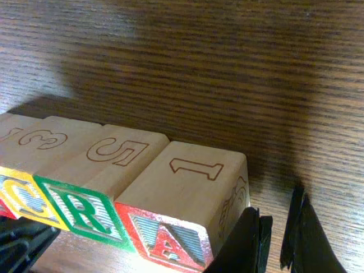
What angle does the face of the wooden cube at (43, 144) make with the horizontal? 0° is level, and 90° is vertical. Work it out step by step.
Normal (right, down, forward): [-0.21, -0.81, -0.55]
Up: [-0.51, 0.56, -0.66]
Result: 89 degrees

